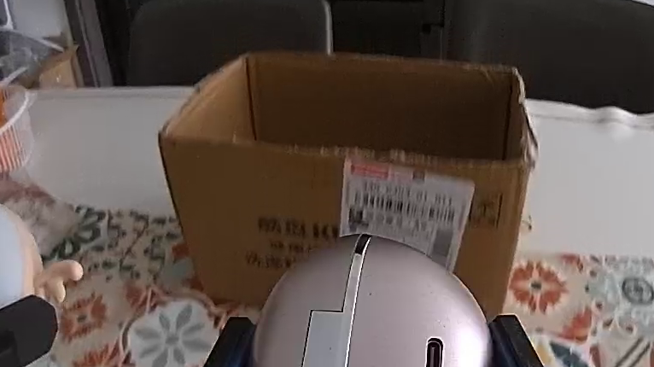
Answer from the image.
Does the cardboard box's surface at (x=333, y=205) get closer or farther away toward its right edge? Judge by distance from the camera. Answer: closer
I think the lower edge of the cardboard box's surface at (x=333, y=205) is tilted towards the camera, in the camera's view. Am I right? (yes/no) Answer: no
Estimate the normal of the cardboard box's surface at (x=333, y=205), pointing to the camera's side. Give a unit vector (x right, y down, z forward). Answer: x=-0.29, y=0.56, z=-0.77
